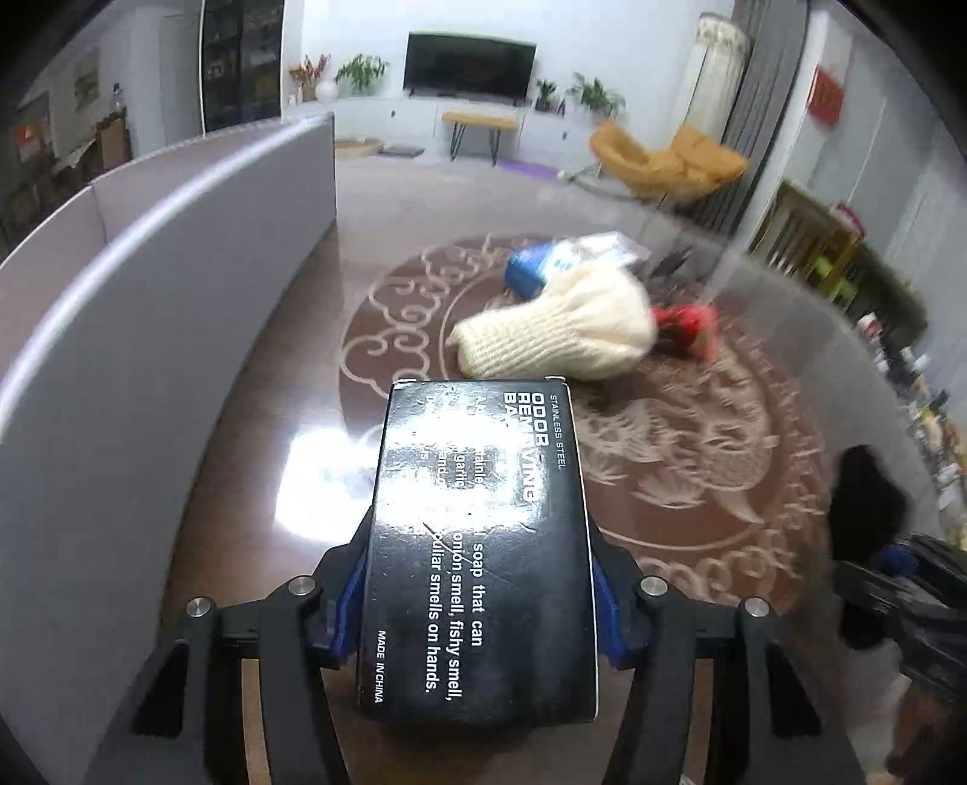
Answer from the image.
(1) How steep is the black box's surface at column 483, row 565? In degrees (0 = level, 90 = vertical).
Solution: 8 degrees
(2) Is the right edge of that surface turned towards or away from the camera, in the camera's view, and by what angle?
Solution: 1 degree away
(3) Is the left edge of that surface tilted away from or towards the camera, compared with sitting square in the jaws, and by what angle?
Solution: 1 degree away
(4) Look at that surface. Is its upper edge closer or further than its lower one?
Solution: further
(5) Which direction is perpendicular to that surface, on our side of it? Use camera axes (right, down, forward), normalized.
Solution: [0.01, -0.65, -0.76]
